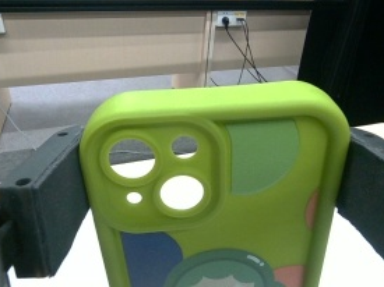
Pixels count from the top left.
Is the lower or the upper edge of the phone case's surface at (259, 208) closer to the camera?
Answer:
Upper.
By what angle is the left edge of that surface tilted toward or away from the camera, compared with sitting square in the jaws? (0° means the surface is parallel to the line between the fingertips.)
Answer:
Toward by 3°.
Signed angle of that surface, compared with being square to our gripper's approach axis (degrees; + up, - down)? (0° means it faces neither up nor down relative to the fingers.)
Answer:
-1
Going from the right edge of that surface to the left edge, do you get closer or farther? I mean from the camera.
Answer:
Closer.
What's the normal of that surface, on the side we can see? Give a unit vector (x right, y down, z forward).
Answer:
x=0.07, y=0.39, z=-0.92
